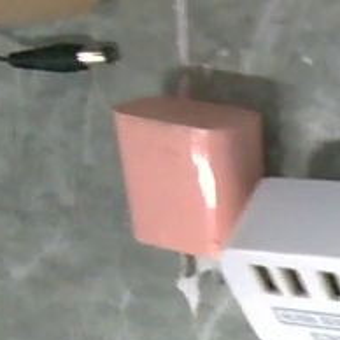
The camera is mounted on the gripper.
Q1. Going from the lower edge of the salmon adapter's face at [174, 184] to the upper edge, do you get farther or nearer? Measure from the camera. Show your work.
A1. Normal (right, down, forward): (-0.60, 0.29, -0.75)
Result: nearer

